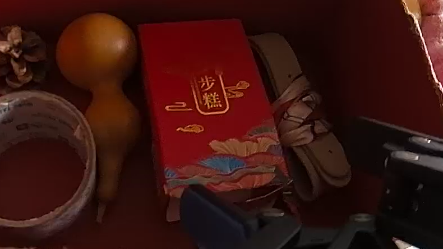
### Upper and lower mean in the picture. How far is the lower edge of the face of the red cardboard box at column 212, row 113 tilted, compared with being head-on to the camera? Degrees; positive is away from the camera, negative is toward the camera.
-30

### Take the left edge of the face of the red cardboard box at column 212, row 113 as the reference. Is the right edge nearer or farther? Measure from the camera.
farther

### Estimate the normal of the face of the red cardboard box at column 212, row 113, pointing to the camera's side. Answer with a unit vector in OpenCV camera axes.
x=0.28, y=-0.46, z=-0.84

